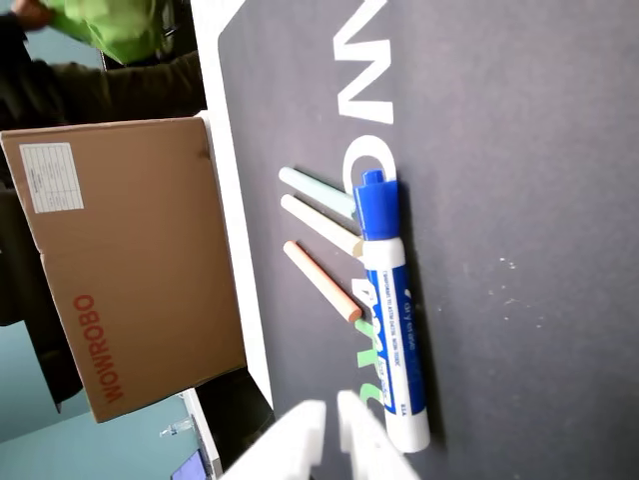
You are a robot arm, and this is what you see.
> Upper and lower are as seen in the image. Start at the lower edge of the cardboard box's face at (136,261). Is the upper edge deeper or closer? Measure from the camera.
Closer.
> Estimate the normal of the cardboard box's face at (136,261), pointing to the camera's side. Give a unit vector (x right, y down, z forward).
(0.50, 0.21, -0.84)
